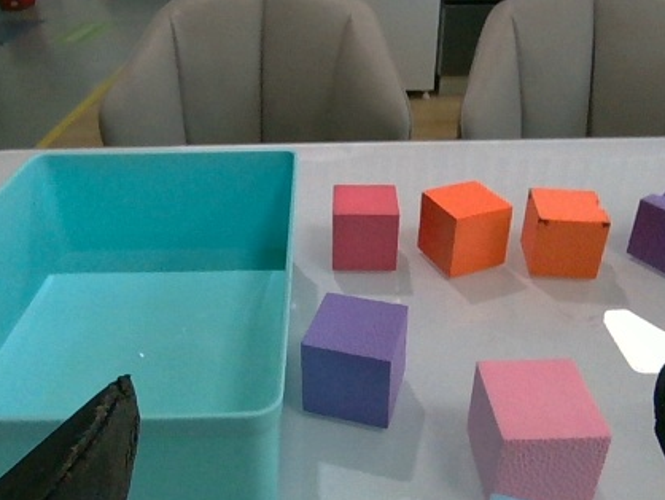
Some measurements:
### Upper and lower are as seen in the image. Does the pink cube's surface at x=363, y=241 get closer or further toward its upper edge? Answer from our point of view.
Closer.

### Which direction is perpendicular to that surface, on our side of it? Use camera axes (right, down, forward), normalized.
(-0.01, 0.53, -0.85)

